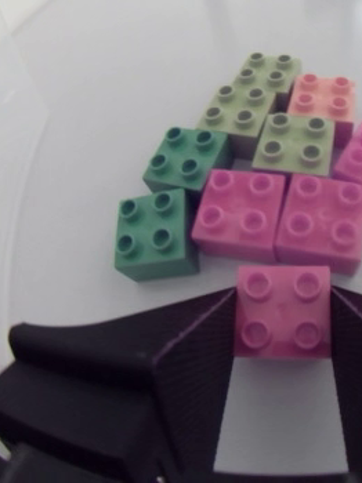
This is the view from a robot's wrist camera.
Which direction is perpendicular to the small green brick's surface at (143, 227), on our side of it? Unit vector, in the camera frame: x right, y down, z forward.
[-0.36, -0.34, -0.87]
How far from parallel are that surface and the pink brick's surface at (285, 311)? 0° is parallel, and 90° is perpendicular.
7°
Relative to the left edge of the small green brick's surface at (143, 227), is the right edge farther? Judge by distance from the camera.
no
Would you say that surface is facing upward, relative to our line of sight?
yes
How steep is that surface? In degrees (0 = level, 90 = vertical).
3°
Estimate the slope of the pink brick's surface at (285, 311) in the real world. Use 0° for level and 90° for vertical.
10°
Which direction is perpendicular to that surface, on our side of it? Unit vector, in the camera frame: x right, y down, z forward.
[-0.35, -0.22, -0.91]
